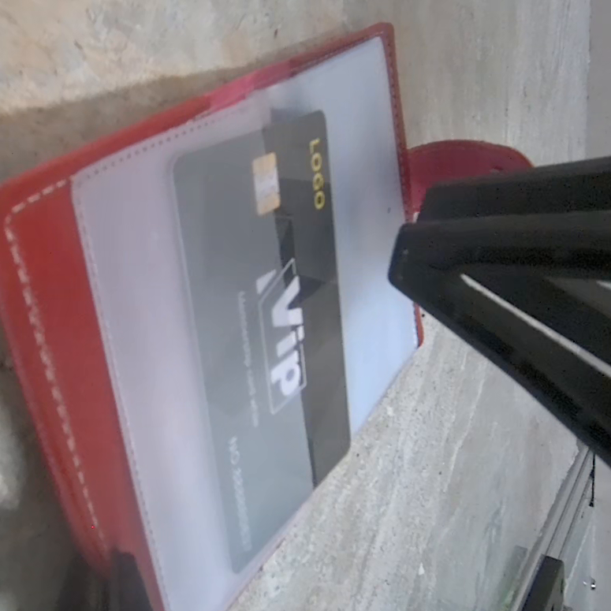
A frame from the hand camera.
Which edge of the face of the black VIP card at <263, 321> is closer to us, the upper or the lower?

The upper edge.

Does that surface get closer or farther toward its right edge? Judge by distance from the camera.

Farther.

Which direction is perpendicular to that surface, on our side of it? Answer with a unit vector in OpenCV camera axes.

(0.88, 0.10, -0.47)

